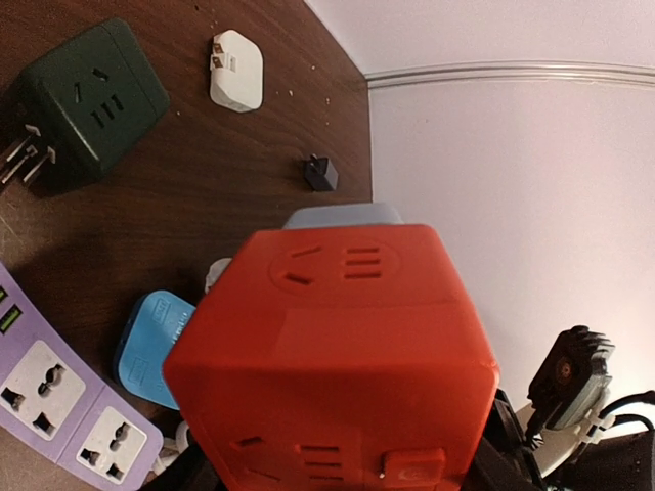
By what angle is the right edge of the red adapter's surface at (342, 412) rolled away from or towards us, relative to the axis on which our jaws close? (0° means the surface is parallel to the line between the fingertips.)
3 degrees towards
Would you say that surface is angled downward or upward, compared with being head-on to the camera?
down
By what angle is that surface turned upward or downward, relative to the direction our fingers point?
3 degrees up
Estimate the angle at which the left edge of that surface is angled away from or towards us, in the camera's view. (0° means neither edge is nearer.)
4 degrees away
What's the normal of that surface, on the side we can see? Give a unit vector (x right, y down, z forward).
x=-0.08, y=0.34, z=-0.94
